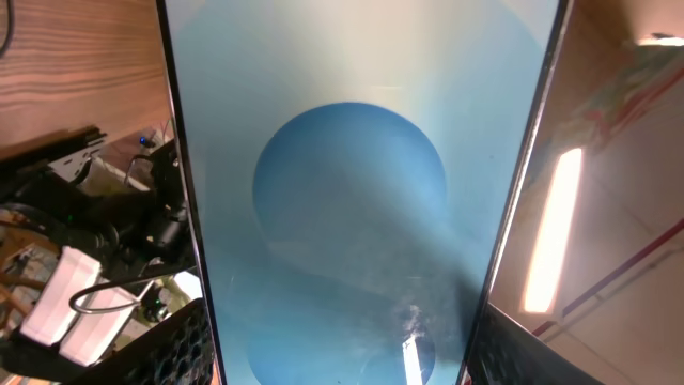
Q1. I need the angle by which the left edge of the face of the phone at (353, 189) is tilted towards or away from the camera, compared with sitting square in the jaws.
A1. 1° away

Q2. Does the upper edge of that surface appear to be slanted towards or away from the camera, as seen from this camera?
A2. towards

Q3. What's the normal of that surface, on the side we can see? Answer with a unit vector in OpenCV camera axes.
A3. x=-0.02, y=0.41, z=-0.91

